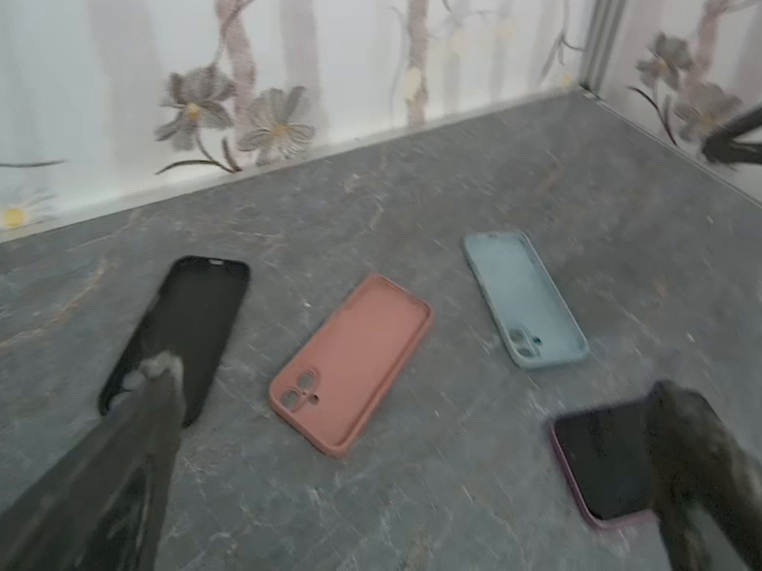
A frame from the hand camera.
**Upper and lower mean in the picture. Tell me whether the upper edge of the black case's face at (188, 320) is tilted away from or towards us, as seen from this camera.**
Away.

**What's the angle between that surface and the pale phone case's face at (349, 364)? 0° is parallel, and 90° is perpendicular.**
0 degrees.

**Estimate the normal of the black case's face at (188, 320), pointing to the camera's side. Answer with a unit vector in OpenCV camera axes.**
x=0.08, y=-0.67, z=-0.74

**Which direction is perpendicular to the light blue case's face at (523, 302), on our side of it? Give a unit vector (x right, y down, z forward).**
x=0.08, y=-0.67, z=-0.73

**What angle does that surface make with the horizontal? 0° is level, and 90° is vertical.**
0 degrees.

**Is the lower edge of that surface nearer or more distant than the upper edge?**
Nearer.

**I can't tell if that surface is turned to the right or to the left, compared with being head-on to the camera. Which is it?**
Right.

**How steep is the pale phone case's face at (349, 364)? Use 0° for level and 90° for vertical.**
0 degrees.

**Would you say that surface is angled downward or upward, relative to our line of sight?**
Up.

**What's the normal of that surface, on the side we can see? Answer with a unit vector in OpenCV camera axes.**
x=0.08, y=-0.67, z=-0.74

